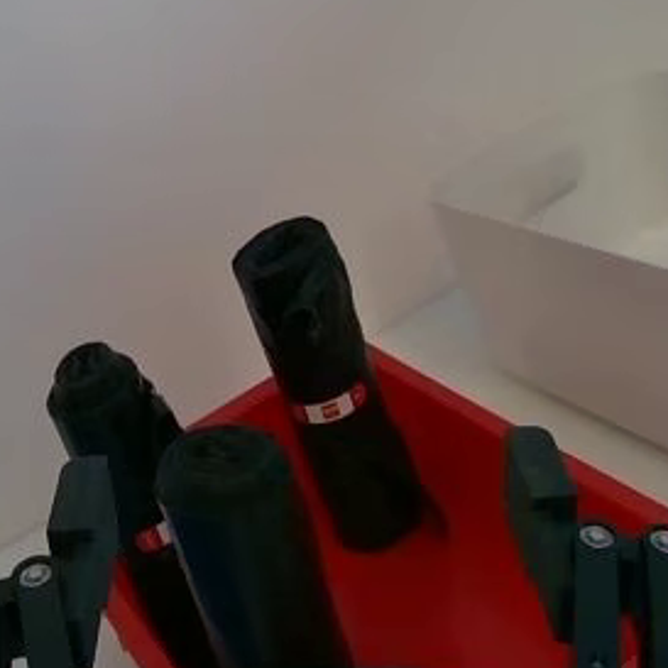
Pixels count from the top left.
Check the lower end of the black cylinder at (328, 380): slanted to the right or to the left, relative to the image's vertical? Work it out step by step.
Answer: Ends: lower (389, 544); upper (270, 226)
Result: To the right.
